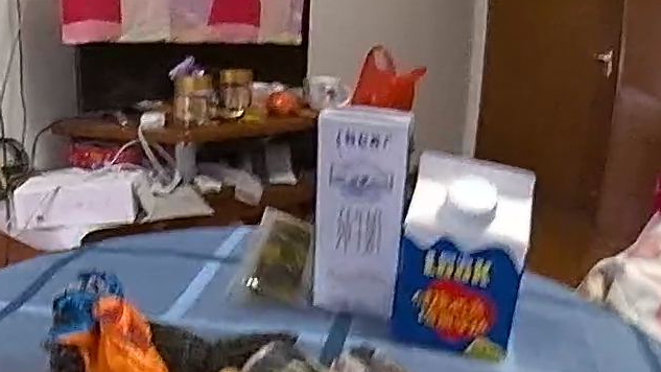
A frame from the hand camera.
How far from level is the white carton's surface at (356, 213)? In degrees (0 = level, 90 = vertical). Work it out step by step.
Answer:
Normal (right, down, forward): x=-0.19, y=0.22, z=-0.96
Up: x=0.07, y=-0.98, z=-0.21
Result: 88 degrees
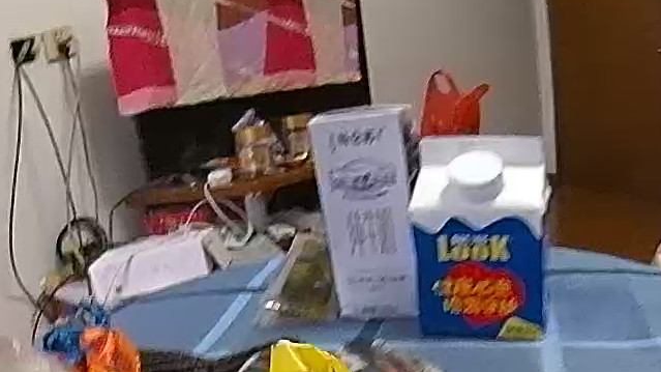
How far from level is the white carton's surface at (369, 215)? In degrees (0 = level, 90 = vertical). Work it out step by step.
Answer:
Normal (right, down, forward): x=-0.28, y=0.20, z=-0.94
Up: x=-0.20, y=-0.97, z=-0.11
Result: 88 degrees
